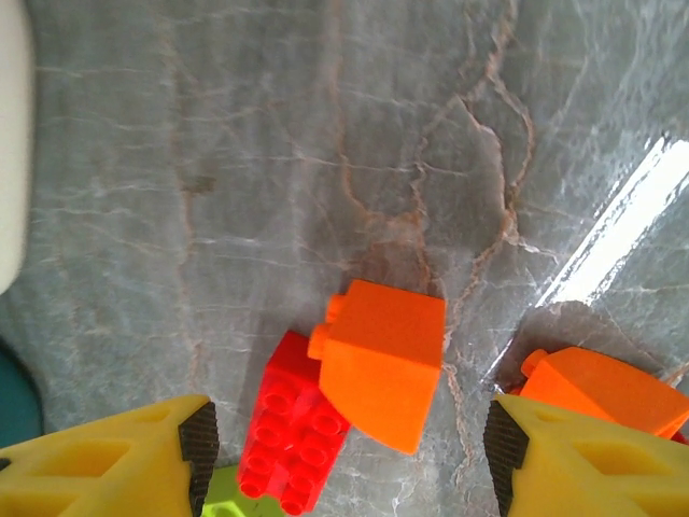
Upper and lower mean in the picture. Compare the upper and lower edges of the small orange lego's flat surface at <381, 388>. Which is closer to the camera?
The upper edge.
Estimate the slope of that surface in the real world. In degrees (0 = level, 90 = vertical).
1 degree.
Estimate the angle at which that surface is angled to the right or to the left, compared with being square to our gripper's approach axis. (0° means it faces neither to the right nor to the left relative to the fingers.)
14 degrees to the left.
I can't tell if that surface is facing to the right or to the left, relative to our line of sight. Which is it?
To the left.
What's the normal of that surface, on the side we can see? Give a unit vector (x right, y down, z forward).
x=-0.25, y=0.42, z=-0.87
